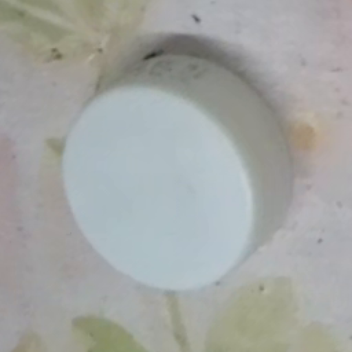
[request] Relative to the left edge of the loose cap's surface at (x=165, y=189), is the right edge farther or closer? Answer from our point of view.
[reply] Closer.
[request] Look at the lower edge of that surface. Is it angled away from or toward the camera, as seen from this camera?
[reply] Away.
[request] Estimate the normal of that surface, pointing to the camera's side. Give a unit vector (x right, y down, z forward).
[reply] x=-0.55, y=0.42, z=-0.73
